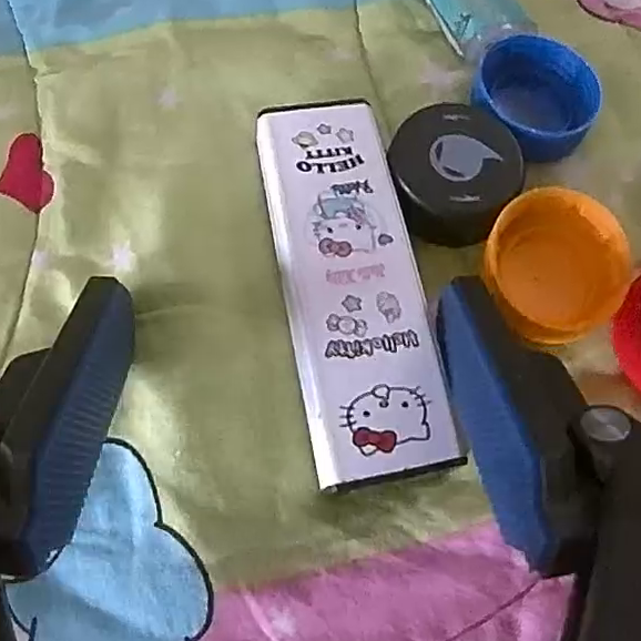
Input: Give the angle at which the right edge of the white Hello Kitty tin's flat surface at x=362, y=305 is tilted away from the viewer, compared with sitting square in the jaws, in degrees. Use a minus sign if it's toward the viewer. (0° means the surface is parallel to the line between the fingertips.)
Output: 1
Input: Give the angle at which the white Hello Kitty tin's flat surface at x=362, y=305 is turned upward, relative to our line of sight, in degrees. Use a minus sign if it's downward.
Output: 22
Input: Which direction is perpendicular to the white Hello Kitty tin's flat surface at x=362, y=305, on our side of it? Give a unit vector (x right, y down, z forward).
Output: [0.07, -0.35, -0.94]
